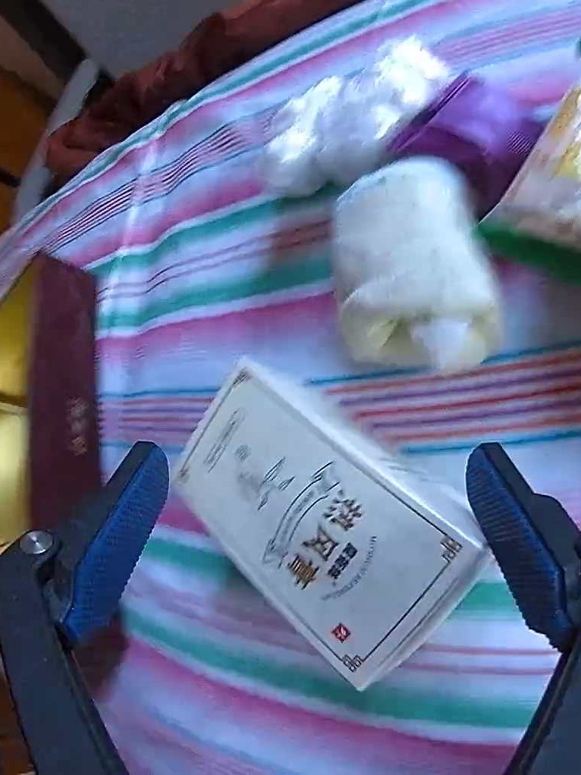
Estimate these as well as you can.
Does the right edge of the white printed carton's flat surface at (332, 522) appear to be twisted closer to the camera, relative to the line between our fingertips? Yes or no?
Yes.
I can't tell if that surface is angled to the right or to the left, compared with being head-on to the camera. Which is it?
To the left.
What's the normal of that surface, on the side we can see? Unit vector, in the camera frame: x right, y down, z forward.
[-0.57, -0.25, -0.78]
